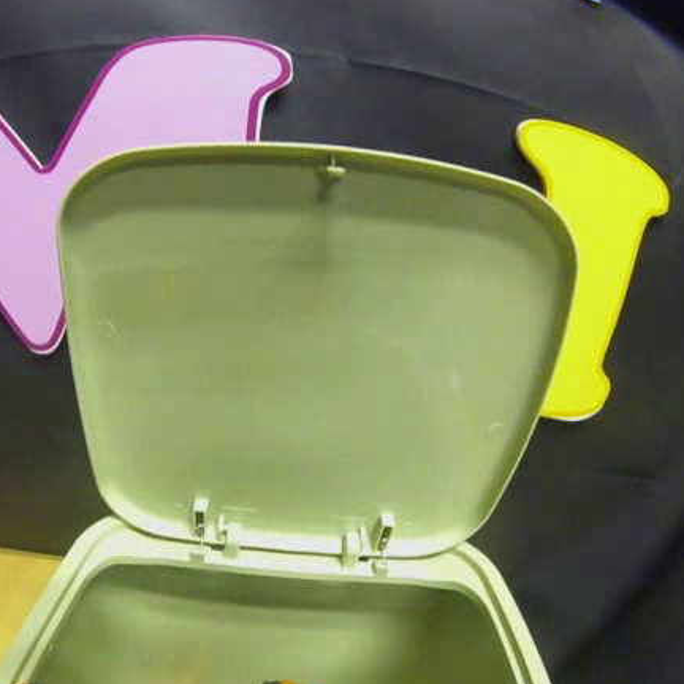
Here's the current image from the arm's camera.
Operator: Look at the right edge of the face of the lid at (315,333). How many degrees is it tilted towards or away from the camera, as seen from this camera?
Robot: 3 degrees away
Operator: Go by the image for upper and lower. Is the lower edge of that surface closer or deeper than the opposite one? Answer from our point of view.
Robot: deeper
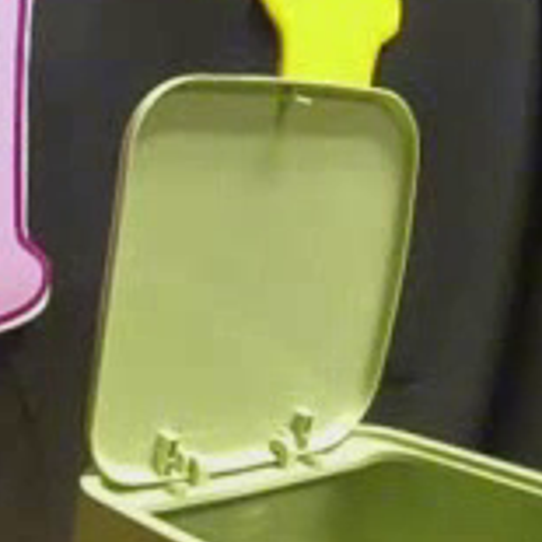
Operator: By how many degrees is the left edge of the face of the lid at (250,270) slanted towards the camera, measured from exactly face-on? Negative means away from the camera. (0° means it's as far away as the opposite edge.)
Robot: 45
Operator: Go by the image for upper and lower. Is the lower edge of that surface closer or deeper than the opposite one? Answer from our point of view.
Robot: deeper
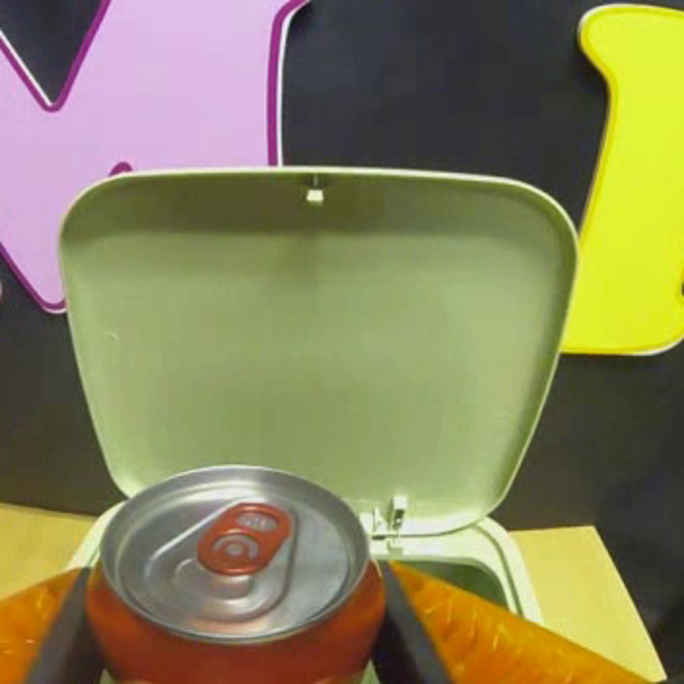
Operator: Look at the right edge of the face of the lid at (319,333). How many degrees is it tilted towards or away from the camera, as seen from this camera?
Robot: 4 degrees towards
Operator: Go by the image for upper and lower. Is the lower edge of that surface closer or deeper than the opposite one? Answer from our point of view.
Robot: deeper
